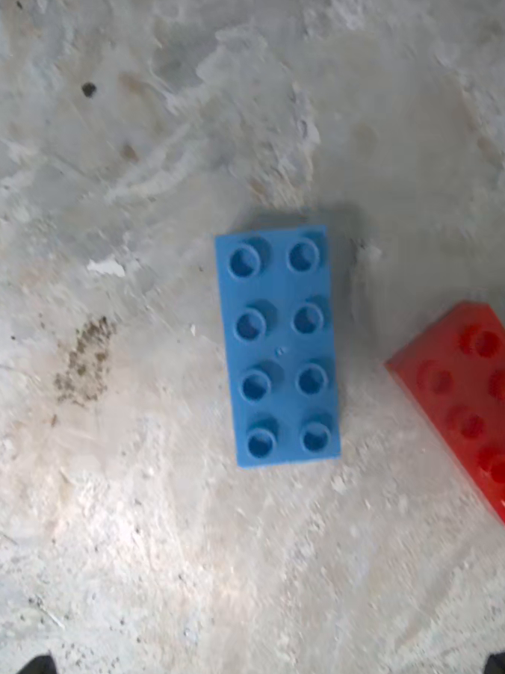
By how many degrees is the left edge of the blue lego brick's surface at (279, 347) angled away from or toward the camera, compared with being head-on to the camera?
toward the camera by 5 deg
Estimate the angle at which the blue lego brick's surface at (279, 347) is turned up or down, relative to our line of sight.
down by 5 deg
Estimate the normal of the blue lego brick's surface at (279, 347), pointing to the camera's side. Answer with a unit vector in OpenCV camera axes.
x=0.04, y=0.08, z=-1.00
